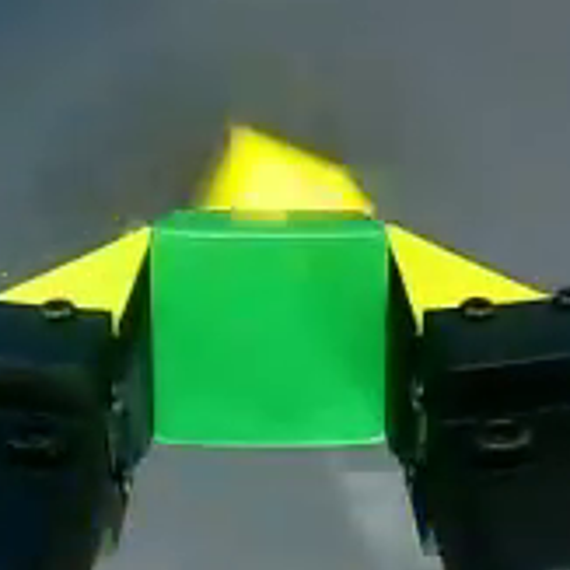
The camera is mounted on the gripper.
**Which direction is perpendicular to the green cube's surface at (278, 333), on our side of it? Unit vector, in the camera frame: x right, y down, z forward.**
x=0.03, y=0.18, z=-0.98

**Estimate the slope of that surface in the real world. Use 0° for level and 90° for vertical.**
5 degrees

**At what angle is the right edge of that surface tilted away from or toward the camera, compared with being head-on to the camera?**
1 degree away from the camera

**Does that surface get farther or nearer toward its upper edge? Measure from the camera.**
Nearer

